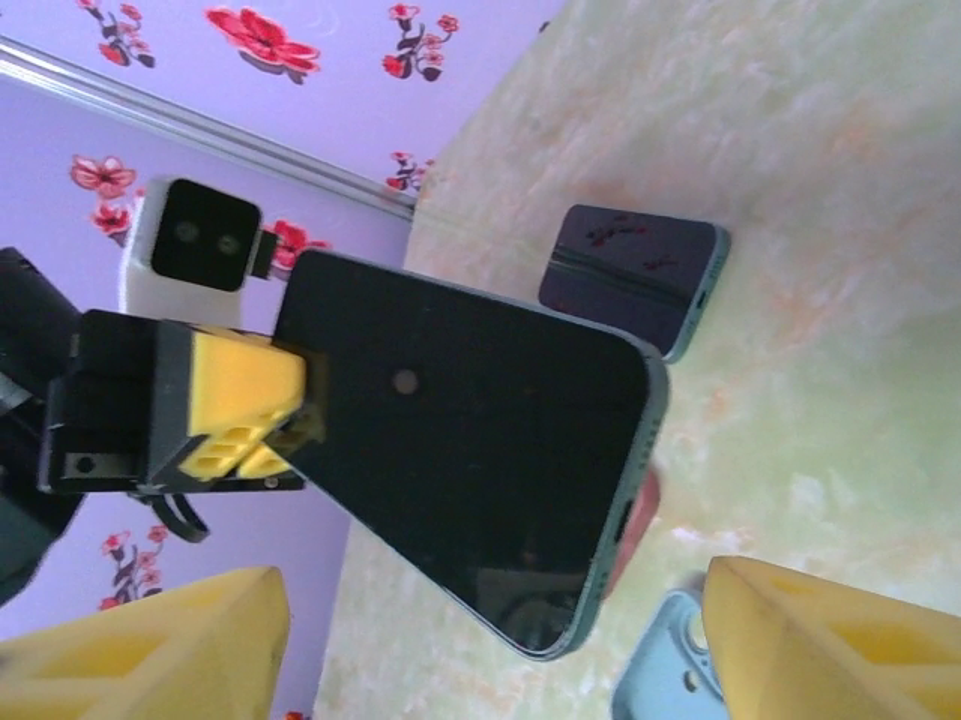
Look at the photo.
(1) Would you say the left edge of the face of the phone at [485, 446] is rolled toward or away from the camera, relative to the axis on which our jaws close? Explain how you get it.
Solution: Normal (right, down, forward): [-0.66, -0.16, -0.74]
Line between the fingertips: [1.00, -0.03, -0.02]
Result: away from the camera
